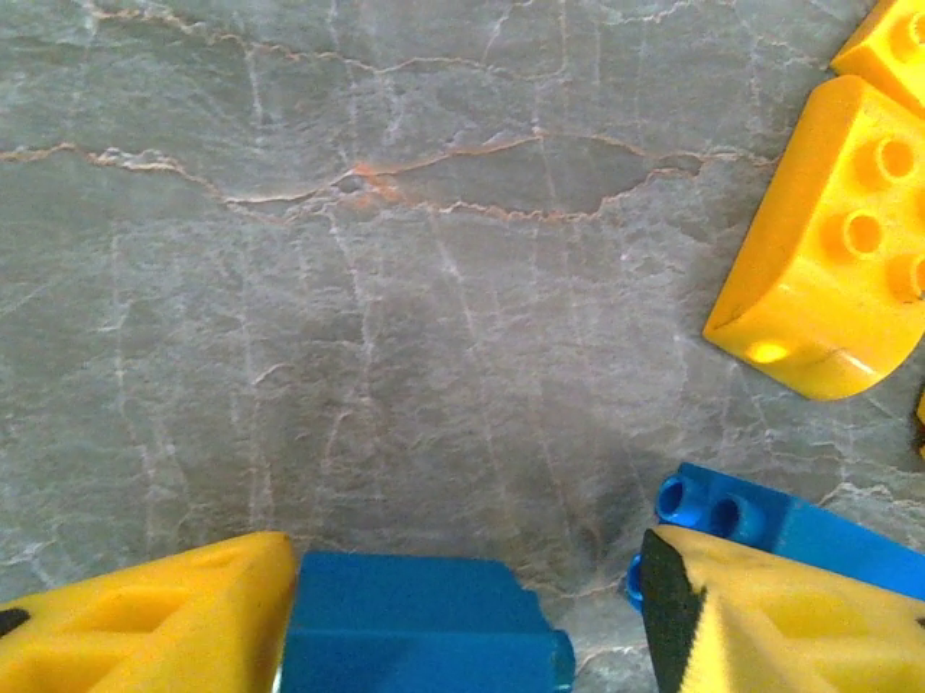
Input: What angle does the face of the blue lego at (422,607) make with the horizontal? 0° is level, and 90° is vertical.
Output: 88 degrees
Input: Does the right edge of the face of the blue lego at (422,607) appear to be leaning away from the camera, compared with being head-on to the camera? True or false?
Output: true
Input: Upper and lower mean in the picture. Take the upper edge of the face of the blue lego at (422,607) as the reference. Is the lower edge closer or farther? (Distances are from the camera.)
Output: closer
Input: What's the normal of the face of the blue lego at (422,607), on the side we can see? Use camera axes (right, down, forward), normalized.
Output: x=0.09, y=-0.99, z=0.07
